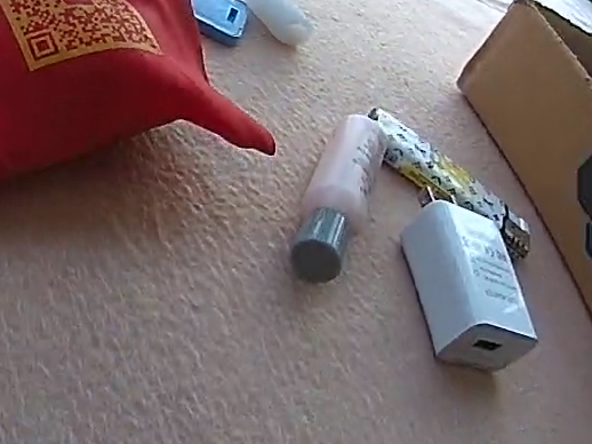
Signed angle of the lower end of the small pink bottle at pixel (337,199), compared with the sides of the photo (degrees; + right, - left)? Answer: -20
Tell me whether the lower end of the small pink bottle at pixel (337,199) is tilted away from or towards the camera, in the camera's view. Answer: Towards
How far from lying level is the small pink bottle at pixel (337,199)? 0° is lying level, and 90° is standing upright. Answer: 7°
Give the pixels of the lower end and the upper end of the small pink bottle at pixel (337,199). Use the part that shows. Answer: (305,280) and (366,116)
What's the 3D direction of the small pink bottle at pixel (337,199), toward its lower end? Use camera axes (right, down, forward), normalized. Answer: (-0.29, 0.64, -0.71)
